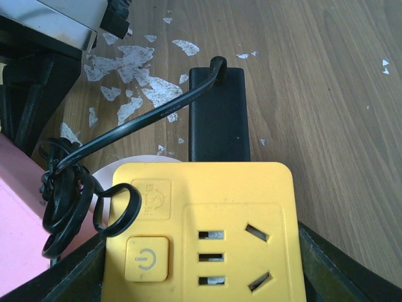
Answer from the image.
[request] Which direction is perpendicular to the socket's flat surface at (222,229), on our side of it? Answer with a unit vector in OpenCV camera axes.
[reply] (0.02, -0.30, -0.95)
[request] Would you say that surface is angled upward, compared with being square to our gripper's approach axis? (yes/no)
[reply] yes
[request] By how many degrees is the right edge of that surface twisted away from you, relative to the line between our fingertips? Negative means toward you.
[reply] 2
